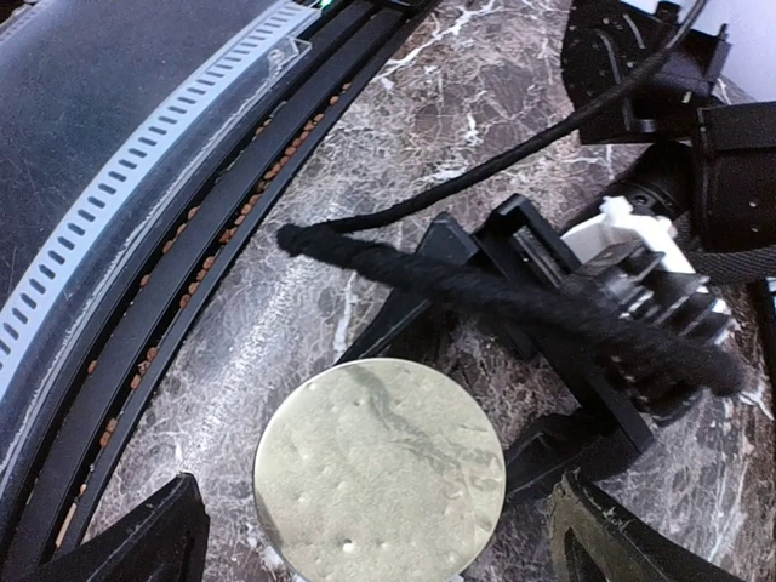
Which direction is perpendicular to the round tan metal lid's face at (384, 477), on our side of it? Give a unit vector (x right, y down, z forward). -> [0.18, -0.36, -0.92]
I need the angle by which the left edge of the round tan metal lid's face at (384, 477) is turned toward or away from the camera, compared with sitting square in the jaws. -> 9 degrees toward
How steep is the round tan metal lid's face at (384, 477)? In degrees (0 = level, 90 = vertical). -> 3 degrees
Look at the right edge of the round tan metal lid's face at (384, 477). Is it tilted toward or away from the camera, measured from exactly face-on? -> away
